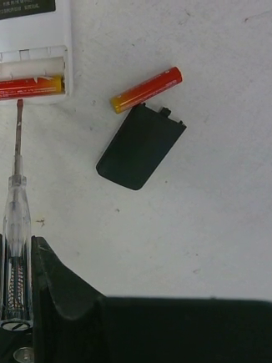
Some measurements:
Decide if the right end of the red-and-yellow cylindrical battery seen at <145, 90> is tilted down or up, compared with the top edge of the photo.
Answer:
up
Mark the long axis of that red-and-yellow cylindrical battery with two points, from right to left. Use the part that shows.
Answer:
<180, 72> and <113, 107>
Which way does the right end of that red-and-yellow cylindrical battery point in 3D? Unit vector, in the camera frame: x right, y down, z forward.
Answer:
(0.91, -0.42, 0.03)
